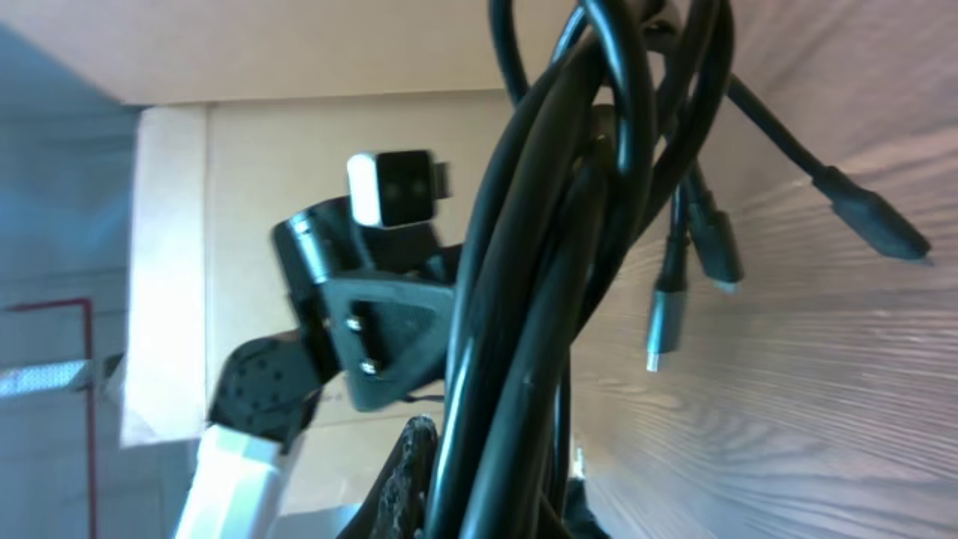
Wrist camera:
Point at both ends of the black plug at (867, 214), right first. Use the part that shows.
(918, 261) and (821, 171)
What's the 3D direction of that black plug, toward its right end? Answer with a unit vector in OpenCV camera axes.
[0.16, 0.73, -0.67]
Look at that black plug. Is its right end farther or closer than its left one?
closer
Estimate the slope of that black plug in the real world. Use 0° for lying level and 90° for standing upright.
1 deg
